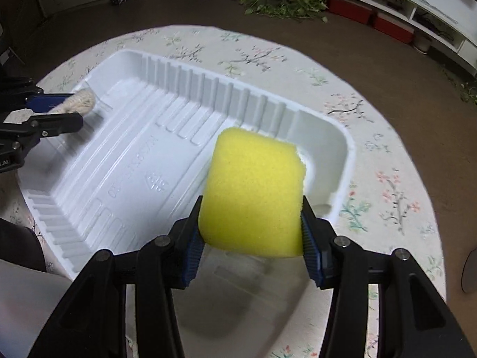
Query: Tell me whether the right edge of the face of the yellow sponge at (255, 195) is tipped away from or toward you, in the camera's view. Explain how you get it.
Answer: Normal (right, down, forward): [0.13, -0.42, -0.90]
Result: away
